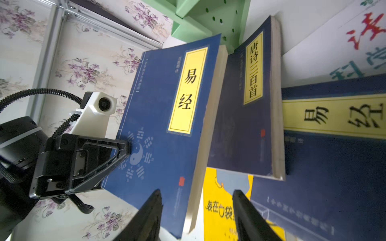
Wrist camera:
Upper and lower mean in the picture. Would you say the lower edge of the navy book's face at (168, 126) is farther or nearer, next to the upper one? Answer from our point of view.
Nearer
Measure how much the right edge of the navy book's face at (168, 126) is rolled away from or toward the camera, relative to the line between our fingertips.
Toward by 30°
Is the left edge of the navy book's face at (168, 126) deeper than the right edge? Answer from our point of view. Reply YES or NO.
YES
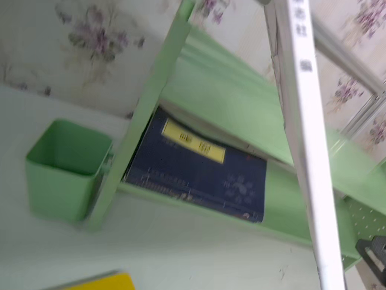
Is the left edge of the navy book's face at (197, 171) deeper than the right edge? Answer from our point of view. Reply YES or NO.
NO
